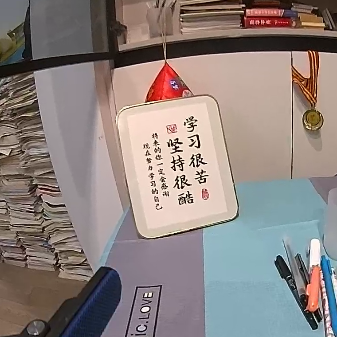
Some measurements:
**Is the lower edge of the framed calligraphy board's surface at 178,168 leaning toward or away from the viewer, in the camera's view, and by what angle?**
5 degrees toward

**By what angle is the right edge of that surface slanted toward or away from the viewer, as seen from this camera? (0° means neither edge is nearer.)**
4 degrees away

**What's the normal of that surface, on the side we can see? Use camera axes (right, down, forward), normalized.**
[0.04, -0.09, -1.00]

